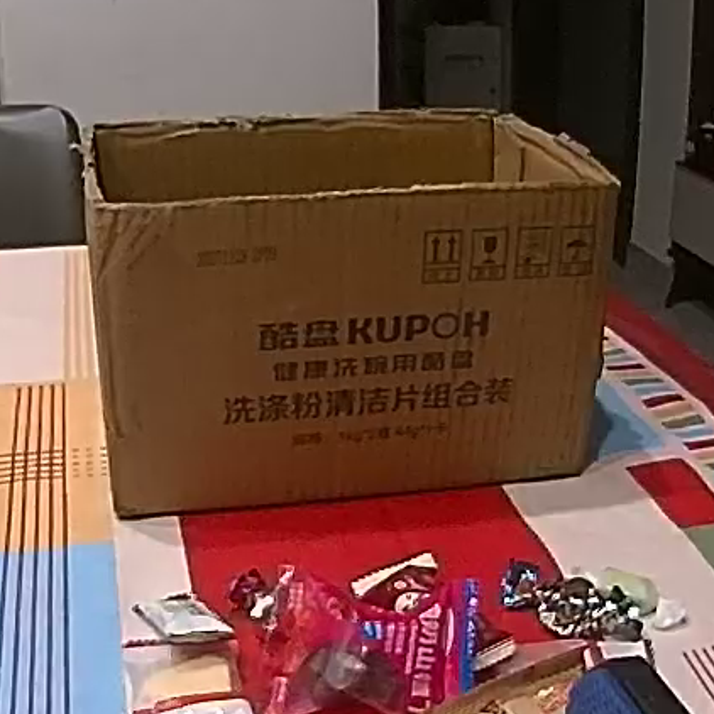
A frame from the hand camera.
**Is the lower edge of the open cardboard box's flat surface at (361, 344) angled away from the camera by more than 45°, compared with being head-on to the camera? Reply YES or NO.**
NO

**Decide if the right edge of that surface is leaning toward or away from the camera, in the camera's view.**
away from the camera

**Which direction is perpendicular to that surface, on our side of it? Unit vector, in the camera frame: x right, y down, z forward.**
[0.23, 0.44, -0.87]

